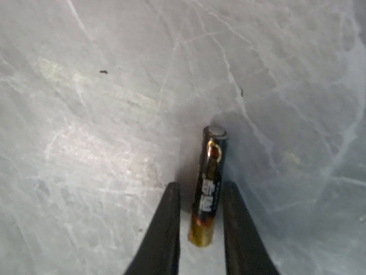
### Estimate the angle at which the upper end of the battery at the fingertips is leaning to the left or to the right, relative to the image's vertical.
8° right

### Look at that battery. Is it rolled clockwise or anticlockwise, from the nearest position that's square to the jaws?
clockwise

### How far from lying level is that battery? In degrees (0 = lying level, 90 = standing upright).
4°

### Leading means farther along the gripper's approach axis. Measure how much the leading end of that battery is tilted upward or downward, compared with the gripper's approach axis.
66° up

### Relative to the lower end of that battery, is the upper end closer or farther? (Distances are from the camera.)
closer

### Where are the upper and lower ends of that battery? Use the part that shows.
(x=216, y=126) and (x=199, y=246)

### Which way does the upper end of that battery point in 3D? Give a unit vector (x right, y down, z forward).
(0.12, -0.93, -0.35)

